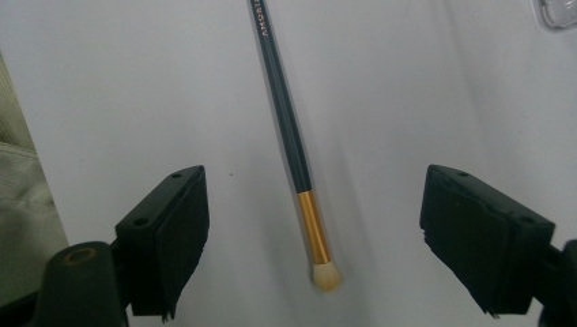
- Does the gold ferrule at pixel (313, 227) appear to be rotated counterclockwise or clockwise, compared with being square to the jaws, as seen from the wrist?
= CCW
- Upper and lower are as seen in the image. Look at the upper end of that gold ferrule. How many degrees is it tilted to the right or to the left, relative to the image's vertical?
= left by 15°
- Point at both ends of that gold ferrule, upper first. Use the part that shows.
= (304, 192) and (323, 263)
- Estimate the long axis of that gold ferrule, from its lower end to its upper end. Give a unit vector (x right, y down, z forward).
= [-0.25, -0.97, -0.02]
